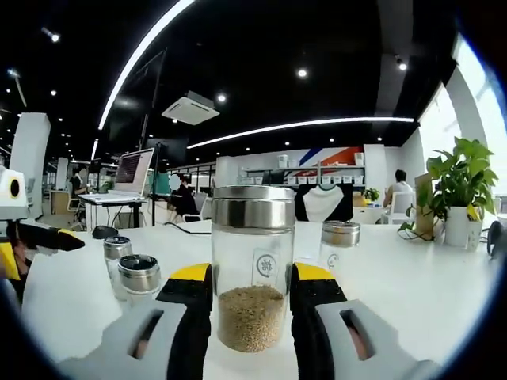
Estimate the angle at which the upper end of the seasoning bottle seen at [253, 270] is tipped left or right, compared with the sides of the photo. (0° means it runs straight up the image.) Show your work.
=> Ends: upper [254, 186]; lower [253, 351]
Result: 0°
